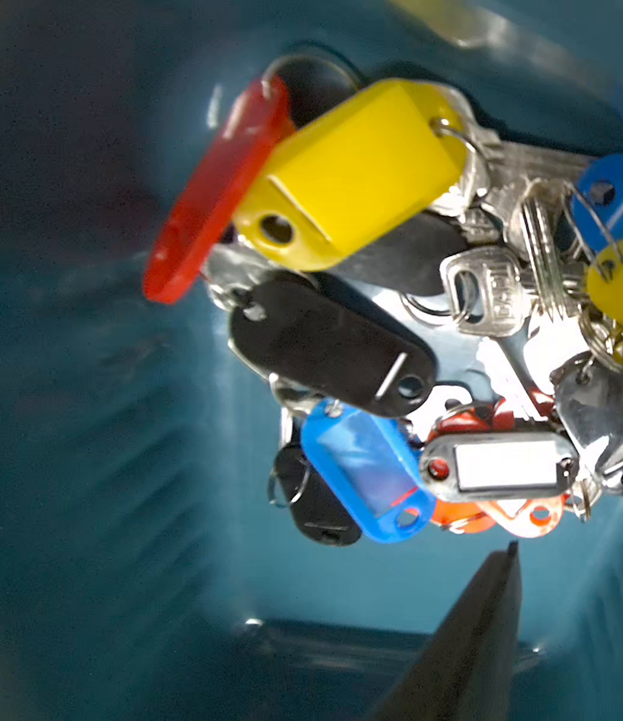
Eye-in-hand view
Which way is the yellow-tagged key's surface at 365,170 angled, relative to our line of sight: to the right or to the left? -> Left.
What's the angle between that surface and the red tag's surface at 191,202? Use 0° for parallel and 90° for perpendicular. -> 49°.
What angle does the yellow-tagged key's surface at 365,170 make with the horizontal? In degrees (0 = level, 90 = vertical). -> 11°.
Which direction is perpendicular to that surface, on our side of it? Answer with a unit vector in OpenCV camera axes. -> [-0.28, 0.39, -0.88]
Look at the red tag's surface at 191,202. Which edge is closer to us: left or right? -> Right.
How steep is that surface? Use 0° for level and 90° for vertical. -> 48°.
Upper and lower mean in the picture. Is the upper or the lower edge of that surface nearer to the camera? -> Lower.
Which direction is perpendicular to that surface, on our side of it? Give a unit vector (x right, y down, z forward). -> [-0.82, -0.14, -0.55]
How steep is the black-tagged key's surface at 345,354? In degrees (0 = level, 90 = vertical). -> 22°.
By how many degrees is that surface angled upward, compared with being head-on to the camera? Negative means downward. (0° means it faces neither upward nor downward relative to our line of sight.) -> -15
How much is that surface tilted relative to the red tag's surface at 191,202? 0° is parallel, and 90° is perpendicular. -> 53°.
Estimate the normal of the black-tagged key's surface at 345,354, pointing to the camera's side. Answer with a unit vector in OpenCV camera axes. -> [-0.14, 0.27, -0.95]
